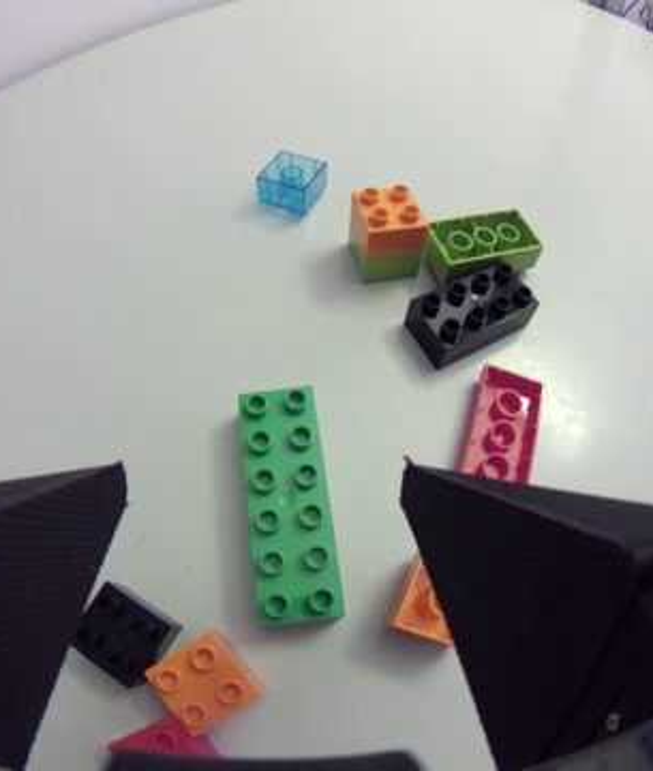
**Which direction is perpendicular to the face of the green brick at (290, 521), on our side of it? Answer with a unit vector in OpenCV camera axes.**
x=0.05, y=-0.46, z=-0.89

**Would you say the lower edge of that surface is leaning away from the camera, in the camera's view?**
no

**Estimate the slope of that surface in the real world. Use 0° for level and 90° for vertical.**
1°

